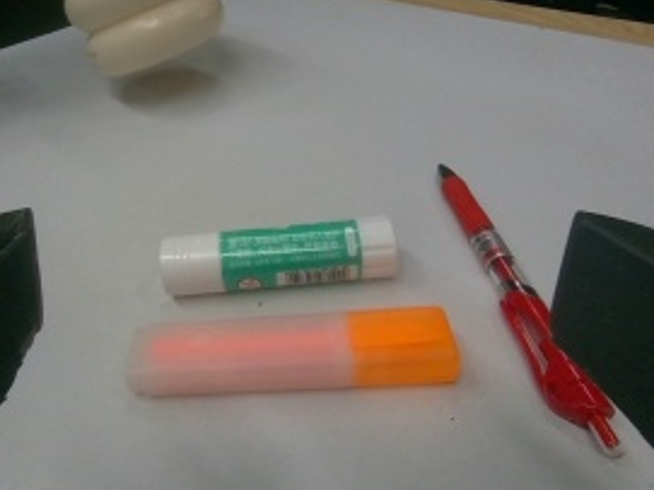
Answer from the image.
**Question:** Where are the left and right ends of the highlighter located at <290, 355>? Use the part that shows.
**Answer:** <129, 363> and <458, 345>

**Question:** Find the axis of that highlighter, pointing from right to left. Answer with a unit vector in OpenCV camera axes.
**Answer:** (-1.00, 0.09, -0.04)

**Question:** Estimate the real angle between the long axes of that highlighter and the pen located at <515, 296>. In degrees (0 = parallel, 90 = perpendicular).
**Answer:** 88 deg

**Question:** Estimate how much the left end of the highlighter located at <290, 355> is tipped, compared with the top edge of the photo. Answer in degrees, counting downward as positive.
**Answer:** 3

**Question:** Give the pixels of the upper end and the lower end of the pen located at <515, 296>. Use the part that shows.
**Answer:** <442, 164> and <604, 458>

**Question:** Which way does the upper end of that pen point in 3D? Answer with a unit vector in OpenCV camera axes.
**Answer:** (-0.12, -0.67, 0.73)

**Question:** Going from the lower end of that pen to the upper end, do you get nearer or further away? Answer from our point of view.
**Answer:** Further away

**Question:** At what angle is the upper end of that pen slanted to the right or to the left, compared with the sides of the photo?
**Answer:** 29 deg to the left

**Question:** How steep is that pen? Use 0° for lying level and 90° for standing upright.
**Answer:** 0 deg

